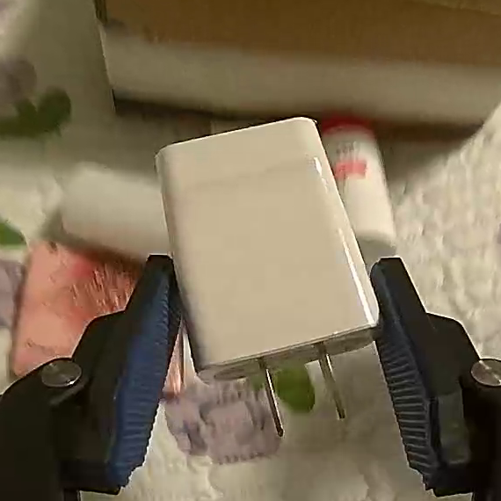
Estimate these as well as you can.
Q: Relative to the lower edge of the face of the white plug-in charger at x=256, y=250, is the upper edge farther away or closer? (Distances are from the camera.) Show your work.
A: Normal (right, down, forward): (-0.05, -0.35, -0.93)
Result: Farther away
